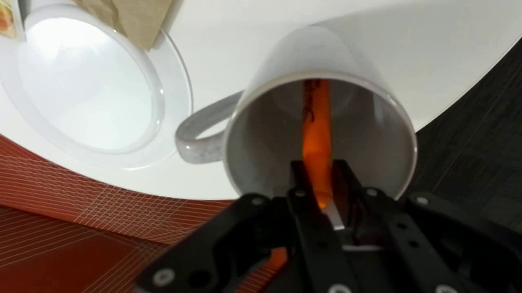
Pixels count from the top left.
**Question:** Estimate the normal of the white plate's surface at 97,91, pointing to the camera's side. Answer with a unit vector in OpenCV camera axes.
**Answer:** (-0.15, 0.54, -0.83)

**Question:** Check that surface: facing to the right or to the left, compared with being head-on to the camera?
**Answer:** left

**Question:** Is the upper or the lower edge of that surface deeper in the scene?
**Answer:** lower

